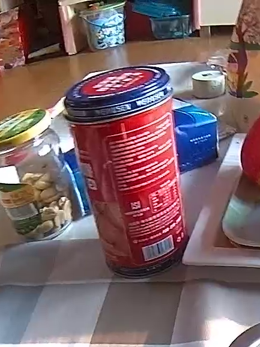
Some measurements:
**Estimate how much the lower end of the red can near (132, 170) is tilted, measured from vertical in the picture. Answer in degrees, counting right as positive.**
9

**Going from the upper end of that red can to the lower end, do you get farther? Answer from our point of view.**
Yes.

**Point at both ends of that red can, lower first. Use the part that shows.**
(151, 274) and (118, 67)

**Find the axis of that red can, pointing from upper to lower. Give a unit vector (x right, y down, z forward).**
[0.17, 0.87, 0.47]

